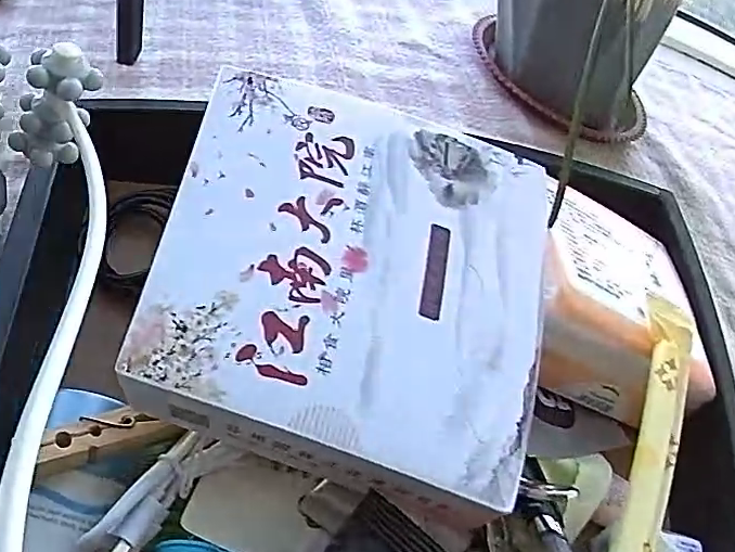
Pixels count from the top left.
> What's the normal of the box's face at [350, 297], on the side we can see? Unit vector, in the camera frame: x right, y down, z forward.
(0.21, -0.48, -0.85)
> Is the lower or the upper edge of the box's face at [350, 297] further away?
upper
